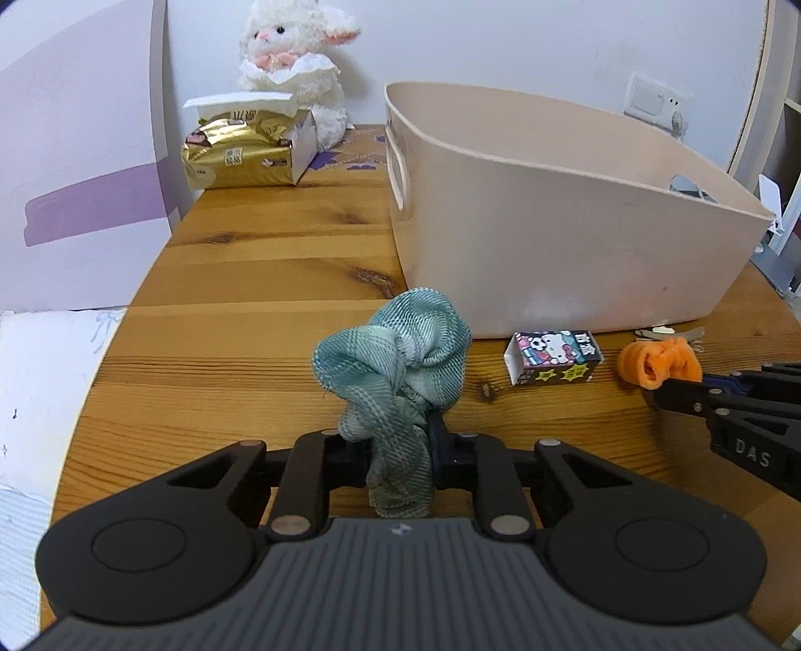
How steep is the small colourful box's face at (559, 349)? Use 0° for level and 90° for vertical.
2 deg.

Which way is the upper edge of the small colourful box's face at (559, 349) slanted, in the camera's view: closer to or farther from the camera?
Farther.

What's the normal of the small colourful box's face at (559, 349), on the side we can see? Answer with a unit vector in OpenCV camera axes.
[0.05, -0.67, -0.75]

